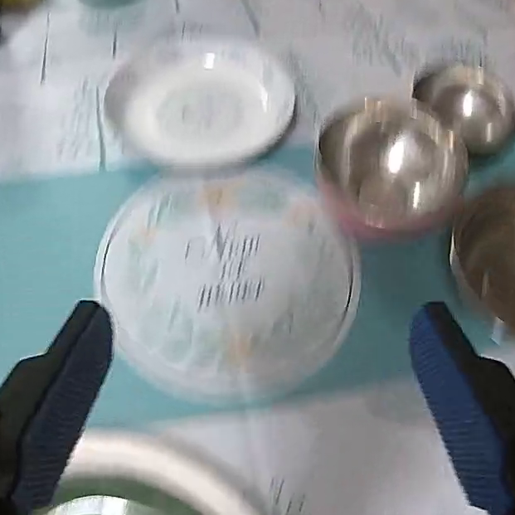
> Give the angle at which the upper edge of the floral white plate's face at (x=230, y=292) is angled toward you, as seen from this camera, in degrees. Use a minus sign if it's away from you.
-26
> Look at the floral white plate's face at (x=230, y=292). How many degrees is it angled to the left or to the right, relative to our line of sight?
1 degree right
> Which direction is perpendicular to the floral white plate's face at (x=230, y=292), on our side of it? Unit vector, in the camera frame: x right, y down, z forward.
[0.05, -0.50, -0.86]
